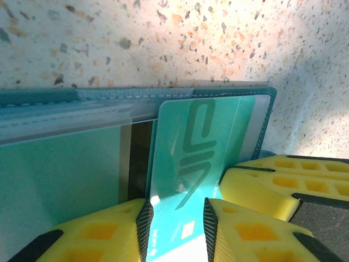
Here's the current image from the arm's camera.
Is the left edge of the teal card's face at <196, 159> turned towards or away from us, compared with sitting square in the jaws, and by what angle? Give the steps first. Normal (right, down, forward): (0.56, 0.37, -0.74)
Line between the fingertips: (1.00, 0.00, -0.02)
Result: towards us by 35°
